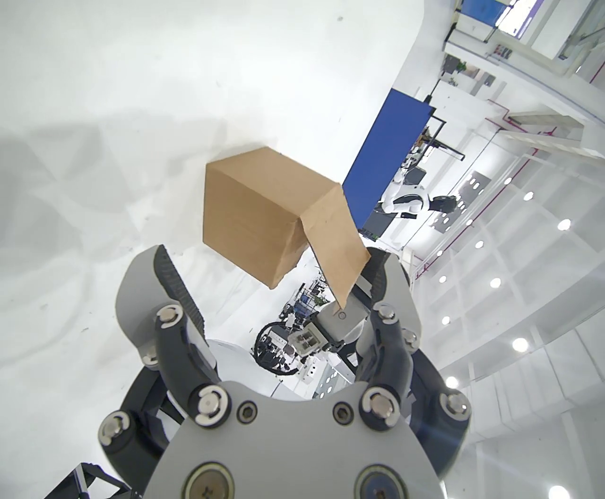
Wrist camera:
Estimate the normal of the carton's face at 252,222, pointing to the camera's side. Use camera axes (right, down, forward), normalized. [-0.44, 0.48, -0.76]
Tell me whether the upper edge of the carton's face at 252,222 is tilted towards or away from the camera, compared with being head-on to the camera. towards the camera
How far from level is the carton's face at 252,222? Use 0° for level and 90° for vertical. 90°
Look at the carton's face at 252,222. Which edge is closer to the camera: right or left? the right edge
